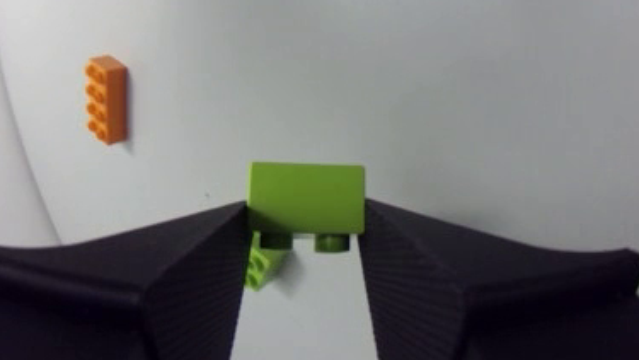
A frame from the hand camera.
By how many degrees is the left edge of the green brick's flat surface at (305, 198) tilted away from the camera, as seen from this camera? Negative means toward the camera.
0
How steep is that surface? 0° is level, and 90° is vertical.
45 deg
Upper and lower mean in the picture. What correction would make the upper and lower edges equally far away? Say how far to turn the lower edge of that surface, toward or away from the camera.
Turn it 2 deg away from the camera
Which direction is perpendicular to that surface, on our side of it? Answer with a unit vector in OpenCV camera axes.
x=0.03, y=-0.09, z=-1.00
